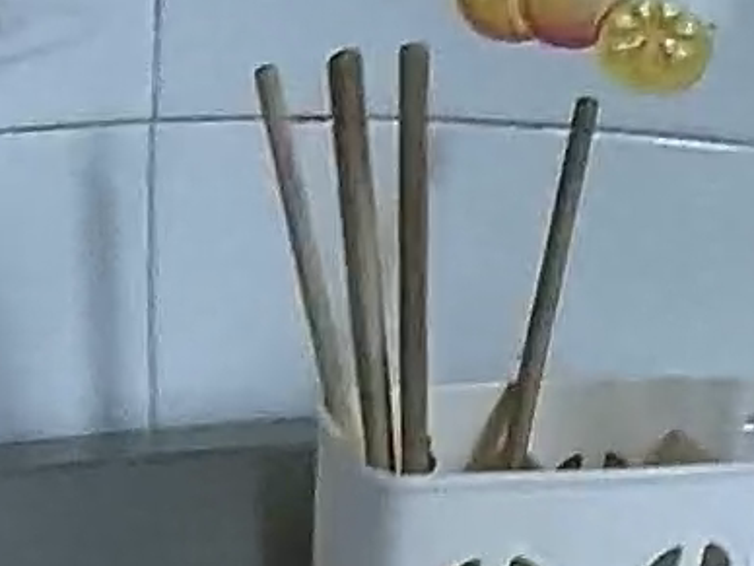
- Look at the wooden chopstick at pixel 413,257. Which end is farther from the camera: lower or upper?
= Lower.
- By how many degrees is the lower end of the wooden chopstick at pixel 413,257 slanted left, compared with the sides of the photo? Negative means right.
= 0
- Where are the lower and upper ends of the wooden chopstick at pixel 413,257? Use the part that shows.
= 415,473 and 414,41
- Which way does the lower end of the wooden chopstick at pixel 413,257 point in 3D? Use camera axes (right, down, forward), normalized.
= [0.02, 0.94, 0.35]
